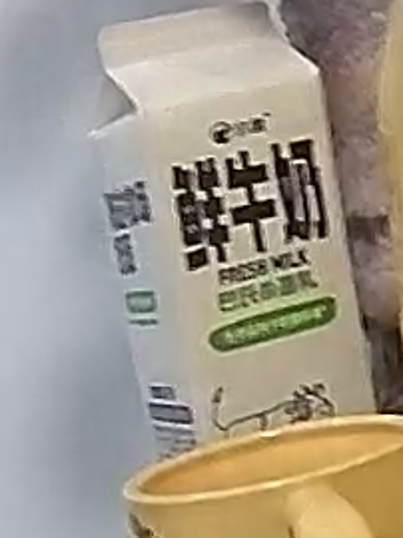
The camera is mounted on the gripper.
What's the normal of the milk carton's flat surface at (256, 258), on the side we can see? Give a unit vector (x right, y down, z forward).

x=0.28, y=-0.06, z=-0.96

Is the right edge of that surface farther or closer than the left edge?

farther

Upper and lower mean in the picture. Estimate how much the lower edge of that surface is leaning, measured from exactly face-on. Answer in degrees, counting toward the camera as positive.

4

